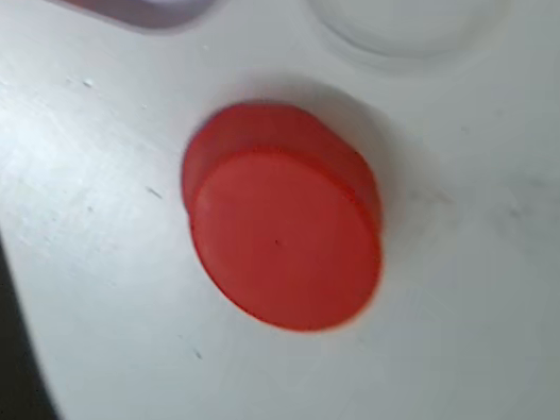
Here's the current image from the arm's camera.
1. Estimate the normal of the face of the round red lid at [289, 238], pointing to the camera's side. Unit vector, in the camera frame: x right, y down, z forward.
x=0.10, y=0.51, z=-0.85
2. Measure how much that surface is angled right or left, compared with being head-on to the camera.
7° right
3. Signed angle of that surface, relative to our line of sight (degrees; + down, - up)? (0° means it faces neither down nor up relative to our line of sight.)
32
